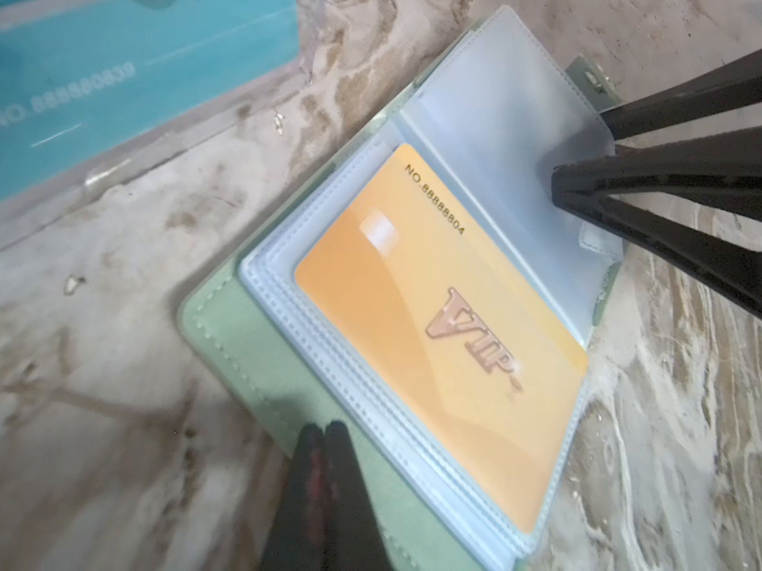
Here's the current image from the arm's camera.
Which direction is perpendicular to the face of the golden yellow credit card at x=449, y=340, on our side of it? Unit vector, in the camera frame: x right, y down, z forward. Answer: [0.53, -0.15, -0.83]
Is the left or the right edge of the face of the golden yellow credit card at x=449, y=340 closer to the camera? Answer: left
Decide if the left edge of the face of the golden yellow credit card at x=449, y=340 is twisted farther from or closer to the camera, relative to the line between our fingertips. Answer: closer
